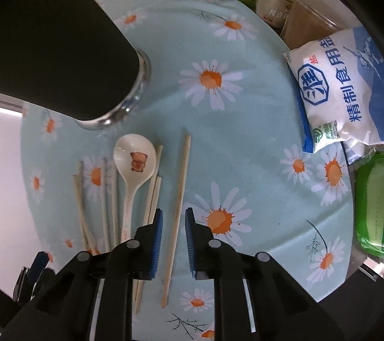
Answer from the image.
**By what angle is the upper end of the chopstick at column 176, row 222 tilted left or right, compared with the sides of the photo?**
right by 8 degrees

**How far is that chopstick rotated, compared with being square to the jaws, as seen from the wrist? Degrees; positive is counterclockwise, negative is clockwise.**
-7

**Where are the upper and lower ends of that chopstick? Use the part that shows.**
column 188, row 135 and column 162, row 307

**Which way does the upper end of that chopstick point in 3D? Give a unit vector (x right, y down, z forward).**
[0.13, -0.99, 0.00]

